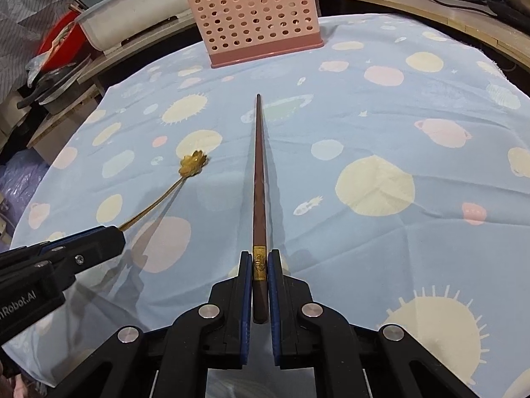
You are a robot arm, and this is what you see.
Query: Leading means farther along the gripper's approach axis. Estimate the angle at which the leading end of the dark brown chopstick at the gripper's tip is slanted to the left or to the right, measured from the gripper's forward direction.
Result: 1° to the left
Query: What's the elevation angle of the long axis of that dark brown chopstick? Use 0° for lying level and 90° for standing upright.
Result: 7°
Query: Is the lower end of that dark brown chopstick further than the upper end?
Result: no
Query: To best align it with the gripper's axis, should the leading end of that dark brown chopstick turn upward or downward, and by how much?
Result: turn it 27° downward
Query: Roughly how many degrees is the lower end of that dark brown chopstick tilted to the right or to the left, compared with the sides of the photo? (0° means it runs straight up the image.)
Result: 0°
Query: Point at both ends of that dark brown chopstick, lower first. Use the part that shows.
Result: (260, 324) and (259, 94)
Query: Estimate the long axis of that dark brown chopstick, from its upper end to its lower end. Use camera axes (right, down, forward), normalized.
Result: x=0.02, y=0.68, z=-0.73
